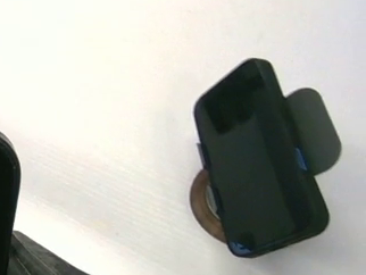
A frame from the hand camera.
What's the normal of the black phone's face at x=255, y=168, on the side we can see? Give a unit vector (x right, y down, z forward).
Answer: (-0.78, -0.17, -0.60)
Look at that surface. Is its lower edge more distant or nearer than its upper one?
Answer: nearer
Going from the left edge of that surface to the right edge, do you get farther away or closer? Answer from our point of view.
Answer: closer
